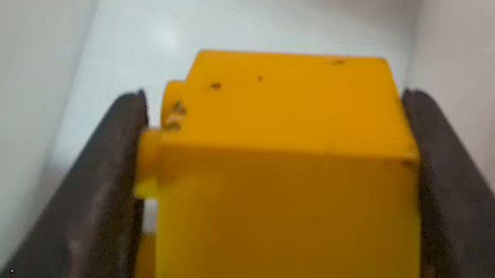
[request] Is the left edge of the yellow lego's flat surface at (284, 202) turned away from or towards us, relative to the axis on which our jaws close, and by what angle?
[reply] Away from us by 3°.
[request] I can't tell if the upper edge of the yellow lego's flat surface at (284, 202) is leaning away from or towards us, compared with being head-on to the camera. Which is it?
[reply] Towards us.
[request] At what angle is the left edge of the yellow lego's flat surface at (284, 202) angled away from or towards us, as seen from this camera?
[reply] Away from us by 1°.
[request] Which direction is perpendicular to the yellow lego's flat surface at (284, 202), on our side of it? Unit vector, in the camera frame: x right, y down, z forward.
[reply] (-0.08, 0.50, -0.86)
